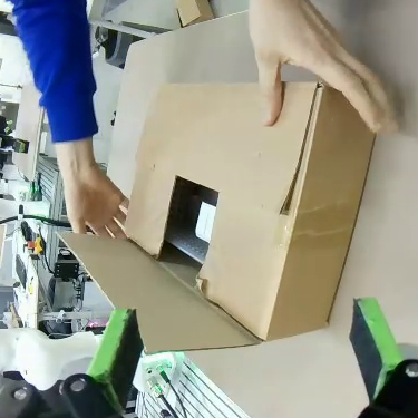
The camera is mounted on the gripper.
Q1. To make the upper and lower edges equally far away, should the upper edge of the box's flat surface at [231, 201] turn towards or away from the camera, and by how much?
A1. turn it 8 degrees towards the camera

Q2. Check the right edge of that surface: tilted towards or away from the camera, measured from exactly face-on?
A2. towards

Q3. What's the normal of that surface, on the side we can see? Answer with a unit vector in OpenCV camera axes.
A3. x=-0.82, y=-0.07, z=-0.56

